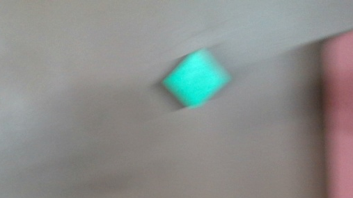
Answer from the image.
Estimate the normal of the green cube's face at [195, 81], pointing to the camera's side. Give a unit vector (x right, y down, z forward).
[0.08, 0.09, -0.99]

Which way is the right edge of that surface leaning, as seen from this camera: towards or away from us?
away

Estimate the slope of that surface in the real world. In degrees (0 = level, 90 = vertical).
0 degrees

